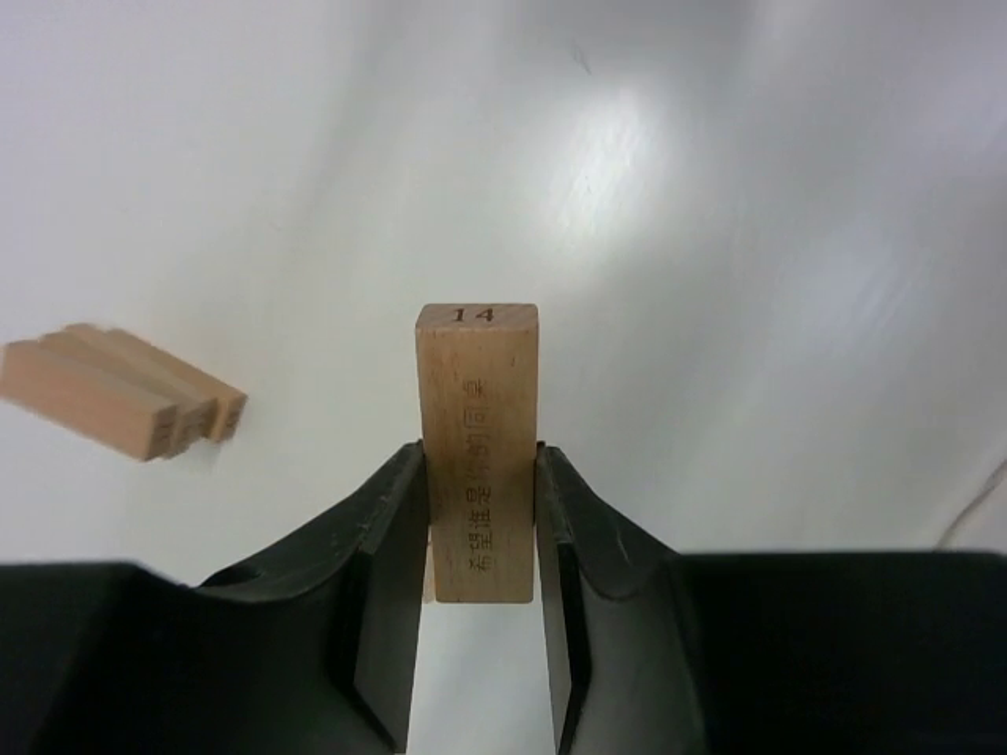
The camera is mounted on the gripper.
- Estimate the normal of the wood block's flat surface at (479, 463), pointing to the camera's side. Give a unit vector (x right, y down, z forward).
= (-0.03, 0.43, -0.90)
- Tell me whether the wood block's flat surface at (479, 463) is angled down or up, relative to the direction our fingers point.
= Up
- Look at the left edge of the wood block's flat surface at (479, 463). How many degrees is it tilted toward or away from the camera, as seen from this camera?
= 5 degrees away
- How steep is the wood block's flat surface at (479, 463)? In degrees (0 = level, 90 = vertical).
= 17 degrees
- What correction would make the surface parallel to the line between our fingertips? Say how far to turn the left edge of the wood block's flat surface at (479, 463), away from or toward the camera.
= Turn it 2 degrees toward the camera
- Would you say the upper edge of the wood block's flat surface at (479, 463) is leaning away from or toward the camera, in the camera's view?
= Toward
